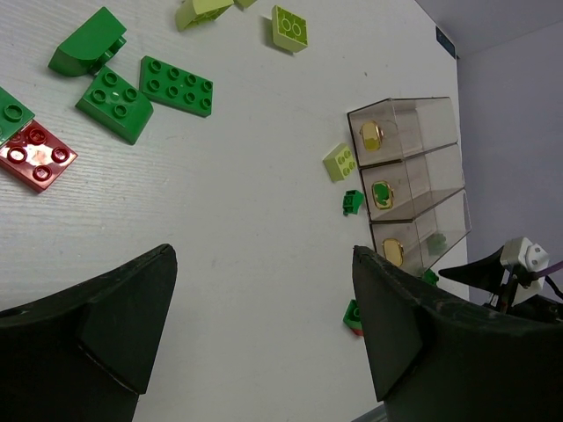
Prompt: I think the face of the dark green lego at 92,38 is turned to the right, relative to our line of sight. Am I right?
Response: yep

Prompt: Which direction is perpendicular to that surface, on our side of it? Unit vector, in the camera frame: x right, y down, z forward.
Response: x=0.68, y=-0.05, z=-0.73

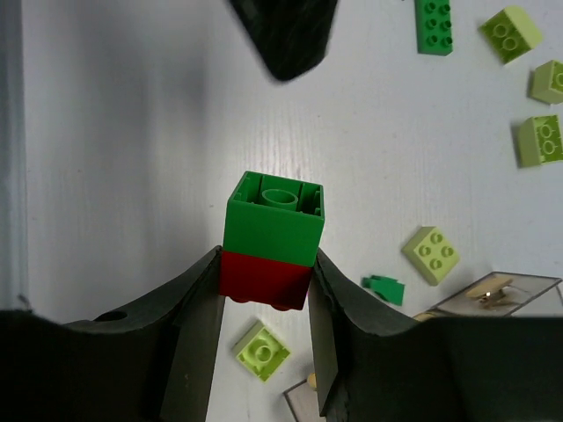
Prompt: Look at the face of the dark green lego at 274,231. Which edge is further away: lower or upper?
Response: lower

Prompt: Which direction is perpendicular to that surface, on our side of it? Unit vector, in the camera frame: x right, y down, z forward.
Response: x=-0.08, y=0.39, z=-0.92

